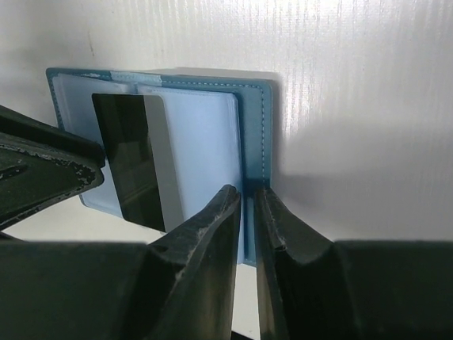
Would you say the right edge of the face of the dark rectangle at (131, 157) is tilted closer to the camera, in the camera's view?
yep

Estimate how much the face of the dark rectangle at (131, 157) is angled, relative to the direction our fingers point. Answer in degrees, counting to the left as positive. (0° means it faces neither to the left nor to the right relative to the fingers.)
27

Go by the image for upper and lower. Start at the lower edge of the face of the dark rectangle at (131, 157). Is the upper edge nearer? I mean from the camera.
yep

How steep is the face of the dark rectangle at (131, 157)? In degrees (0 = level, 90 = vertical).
0°

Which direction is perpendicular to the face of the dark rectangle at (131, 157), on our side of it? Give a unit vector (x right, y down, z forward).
[-0.48, 0.40, -0.78]

